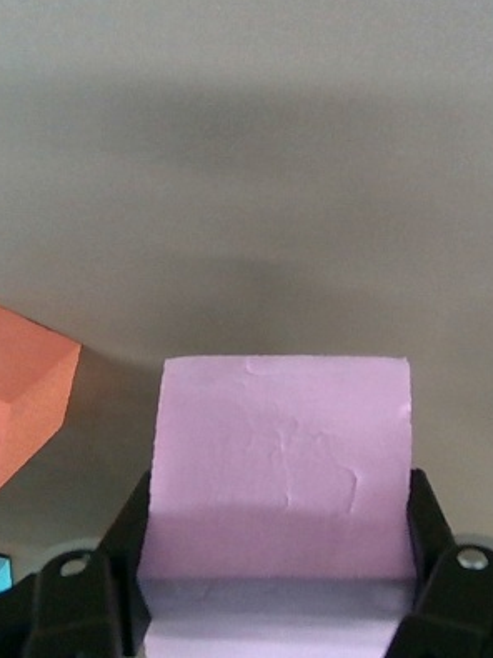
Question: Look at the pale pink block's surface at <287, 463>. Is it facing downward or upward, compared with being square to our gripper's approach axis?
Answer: Up

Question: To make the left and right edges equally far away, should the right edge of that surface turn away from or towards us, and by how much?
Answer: Turn it away from us by 3°

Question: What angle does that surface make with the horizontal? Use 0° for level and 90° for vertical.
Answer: 53°

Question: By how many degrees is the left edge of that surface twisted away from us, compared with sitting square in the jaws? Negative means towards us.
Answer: 0

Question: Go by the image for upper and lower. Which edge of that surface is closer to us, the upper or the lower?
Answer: Lower

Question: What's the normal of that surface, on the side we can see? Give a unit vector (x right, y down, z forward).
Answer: x=-0.11, y=-0.43, z=-0.90

